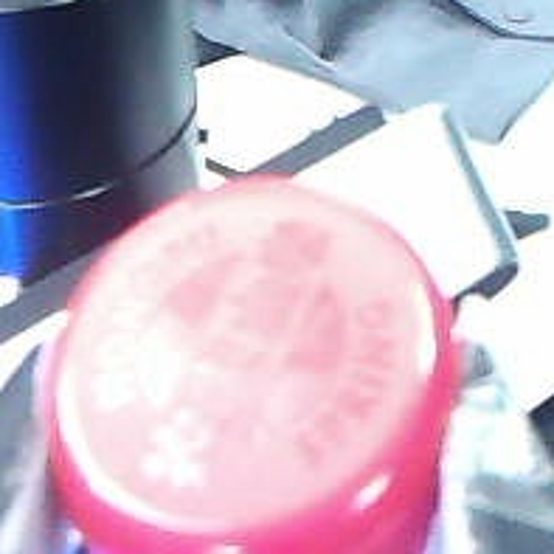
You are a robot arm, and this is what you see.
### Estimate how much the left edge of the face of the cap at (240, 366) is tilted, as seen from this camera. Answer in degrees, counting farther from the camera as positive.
5

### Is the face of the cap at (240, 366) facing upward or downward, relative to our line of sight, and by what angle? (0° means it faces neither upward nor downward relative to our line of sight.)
32 degrees up

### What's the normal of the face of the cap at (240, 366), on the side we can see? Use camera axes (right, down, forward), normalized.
[-0.06, -0.57, -0.82]

